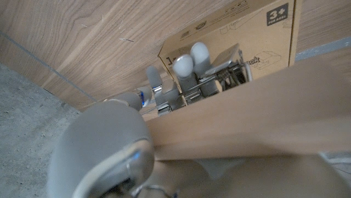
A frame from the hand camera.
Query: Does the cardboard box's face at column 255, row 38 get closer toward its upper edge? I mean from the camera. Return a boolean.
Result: true
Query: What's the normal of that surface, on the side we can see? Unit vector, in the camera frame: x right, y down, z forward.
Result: (-0.21, 0.74, -0.64)
